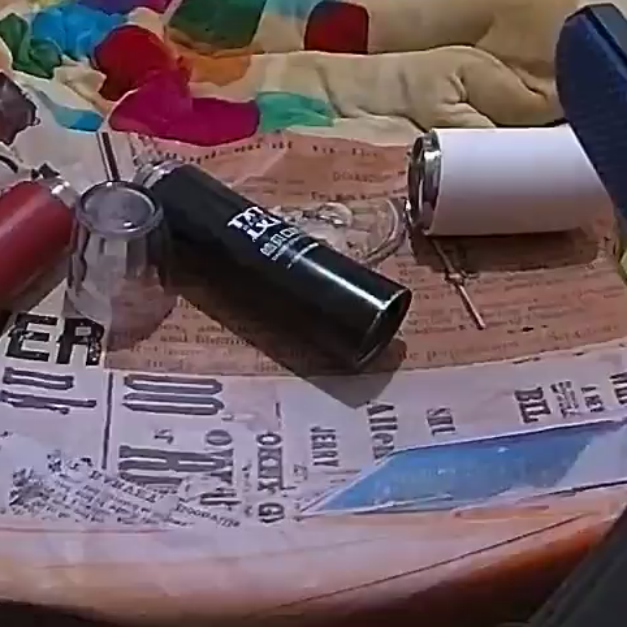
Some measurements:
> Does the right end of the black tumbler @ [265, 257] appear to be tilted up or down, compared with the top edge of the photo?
Down.
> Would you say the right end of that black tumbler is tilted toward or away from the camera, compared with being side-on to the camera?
Toward.
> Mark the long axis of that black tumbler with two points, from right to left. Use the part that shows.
[391, 340] and [145, 167]
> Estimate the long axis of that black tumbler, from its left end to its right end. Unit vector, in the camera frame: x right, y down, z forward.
[0.76, 0.57, -0.32]
